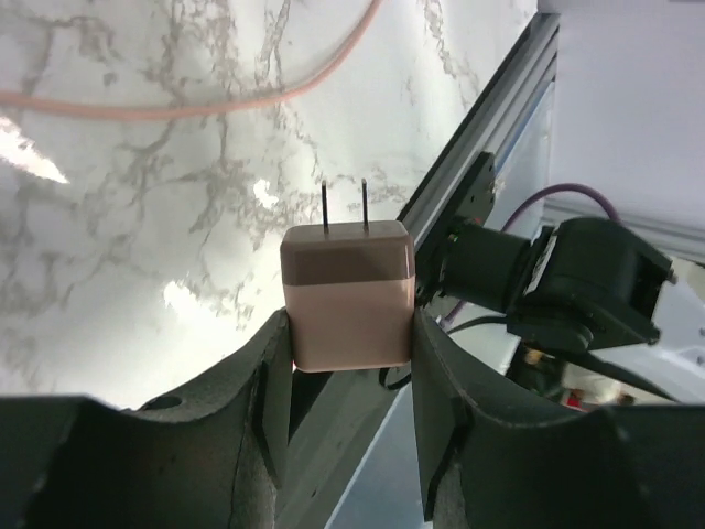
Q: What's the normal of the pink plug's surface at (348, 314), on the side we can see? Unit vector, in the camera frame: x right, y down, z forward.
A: x=0.00, y=0.37, z=-0.93
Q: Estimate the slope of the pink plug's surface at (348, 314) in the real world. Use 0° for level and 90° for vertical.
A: 54 deg.
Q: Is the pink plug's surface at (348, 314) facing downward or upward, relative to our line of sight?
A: Down.
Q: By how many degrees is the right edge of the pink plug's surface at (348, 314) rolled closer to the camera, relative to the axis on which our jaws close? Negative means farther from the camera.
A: -1
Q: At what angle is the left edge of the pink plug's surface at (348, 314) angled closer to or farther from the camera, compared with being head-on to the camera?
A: 0 deg.
